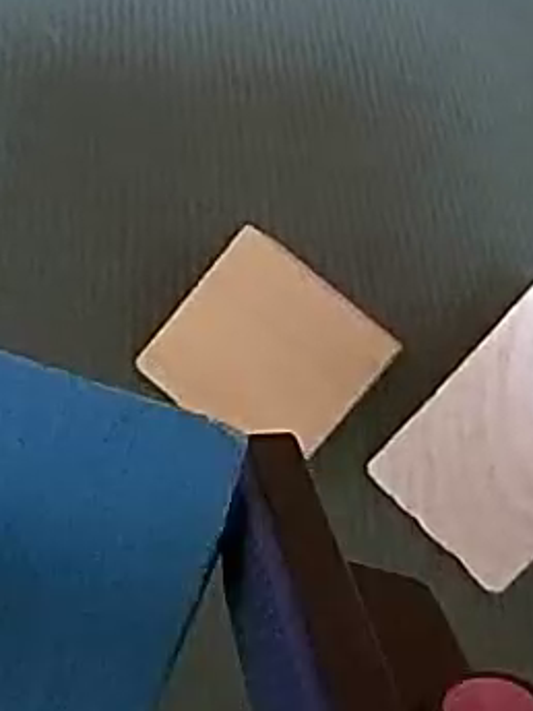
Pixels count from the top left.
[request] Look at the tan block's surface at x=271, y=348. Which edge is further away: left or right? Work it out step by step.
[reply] Normal (right, down, forward): (-0.15, 0.04, -0.99)
Result: Left.
